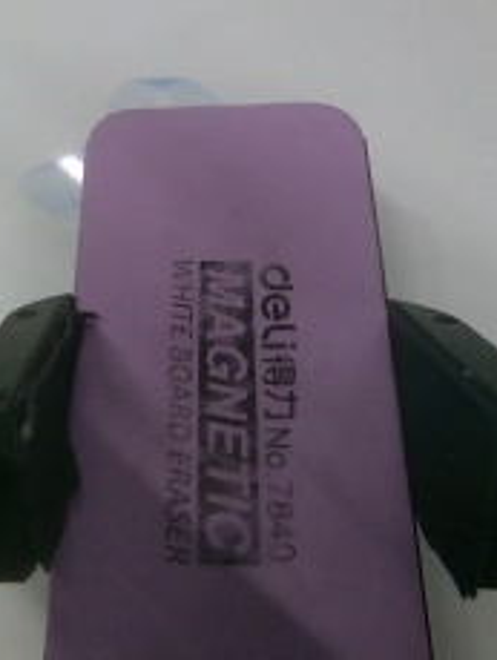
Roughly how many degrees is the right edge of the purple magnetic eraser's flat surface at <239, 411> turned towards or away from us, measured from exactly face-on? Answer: Away by 2 degrees.
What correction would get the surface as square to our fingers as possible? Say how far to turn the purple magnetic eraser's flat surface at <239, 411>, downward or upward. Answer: Turn it down by 37 degrees.
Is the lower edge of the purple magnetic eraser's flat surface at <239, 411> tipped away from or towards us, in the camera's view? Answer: Towards.
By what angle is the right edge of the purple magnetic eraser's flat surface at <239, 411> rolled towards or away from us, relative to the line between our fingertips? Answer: Towards by 5 degrees.
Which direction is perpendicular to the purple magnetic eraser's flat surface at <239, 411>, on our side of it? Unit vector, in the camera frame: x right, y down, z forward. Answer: x=0.04, y=-0.30, z=-0.95
